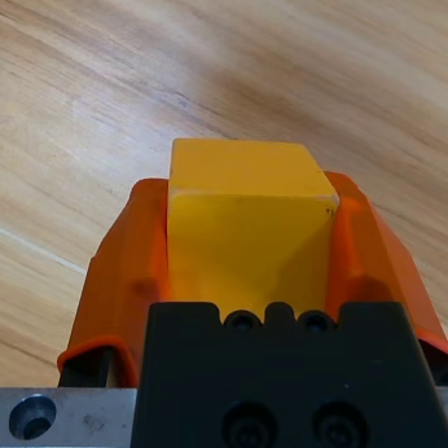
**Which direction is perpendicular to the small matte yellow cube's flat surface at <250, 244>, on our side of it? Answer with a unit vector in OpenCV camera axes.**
(0.04, 0.46, -0.88)

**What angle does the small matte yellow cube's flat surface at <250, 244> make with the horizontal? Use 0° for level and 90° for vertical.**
5 degrees

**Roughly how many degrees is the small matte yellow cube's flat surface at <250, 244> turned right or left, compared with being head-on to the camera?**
6 degrees right

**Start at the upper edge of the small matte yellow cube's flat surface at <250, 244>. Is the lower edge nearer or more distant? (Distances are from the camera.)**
more distant

